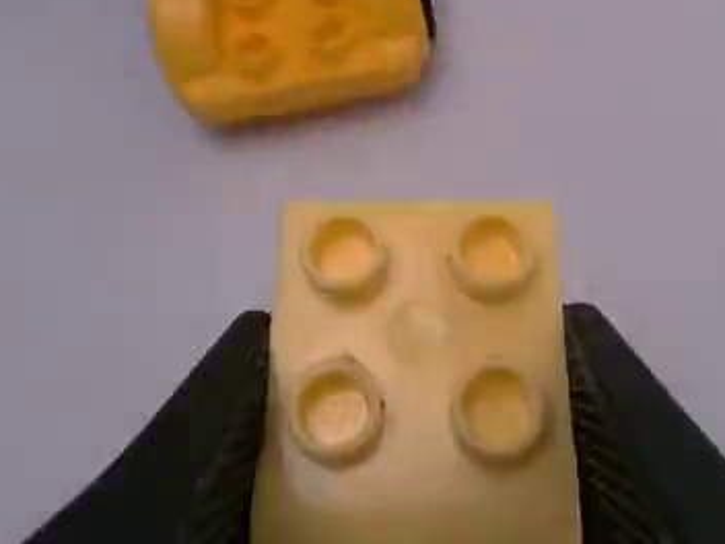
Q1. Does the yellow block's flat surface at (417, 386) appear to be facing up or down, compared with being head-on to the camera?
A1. up

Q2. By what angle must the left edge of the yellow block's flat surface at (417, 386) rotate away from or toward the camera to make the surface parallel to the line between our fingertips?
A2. turn it away from the camera by 3 degrees

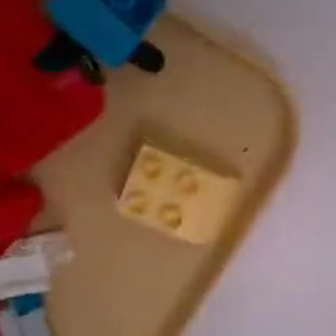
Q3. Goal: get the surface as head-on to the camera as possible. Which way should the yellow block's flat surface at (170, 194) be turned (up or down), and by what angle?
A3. turn it up by 17 degrees

